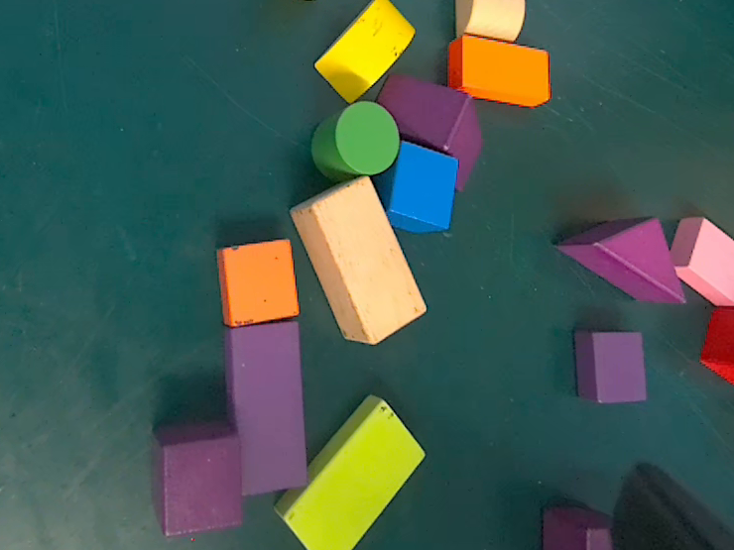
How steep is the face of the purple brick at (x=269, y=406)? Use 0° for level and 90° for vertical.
1 degree.
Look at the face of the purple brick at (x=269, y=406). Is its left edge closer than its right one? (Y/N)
Y
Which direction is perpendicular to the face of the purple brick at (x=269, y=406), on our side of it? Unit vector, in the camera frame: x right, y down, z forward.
x=0.40, y=0.02, z=-0.92
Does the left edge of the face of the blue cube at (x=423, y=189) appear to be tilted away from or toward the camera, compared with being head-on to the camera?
Toward the camera.
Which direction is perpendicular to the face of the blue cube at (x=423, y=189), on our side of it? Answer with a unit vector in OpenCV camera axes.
x=0.40, y=0.04, z=-0.92
